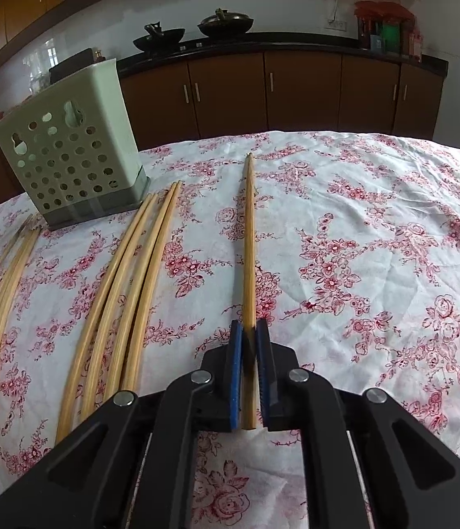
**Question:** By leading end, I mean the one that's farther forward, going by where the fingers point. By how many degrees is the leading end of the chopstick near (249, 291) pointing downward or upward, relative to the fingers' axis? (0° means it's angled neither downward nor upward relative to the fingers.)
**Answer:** 34° up

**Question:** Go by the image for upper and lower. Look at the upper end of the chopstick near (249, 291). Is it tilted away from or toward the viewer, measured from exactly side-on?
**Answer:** away

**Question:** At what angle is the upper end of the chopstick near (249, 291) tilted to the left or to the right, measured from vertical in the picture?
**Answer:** 0°

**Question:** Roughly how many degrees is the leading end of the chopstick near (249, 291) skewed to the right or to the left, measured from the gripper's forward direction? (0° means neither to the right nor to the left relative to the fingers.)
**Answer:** 0°

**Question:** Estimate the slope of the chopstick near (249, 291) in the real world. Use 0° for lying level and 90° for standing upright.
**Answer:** 0°

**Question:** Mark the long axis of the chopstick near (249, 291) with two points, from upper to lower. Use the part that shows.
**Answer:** (249, 152) and (249, 429)

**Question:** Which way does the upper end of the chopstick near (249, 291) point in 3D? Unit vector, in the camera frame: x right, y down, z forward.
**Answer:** x=0.05, y=-0.76, z=0.65

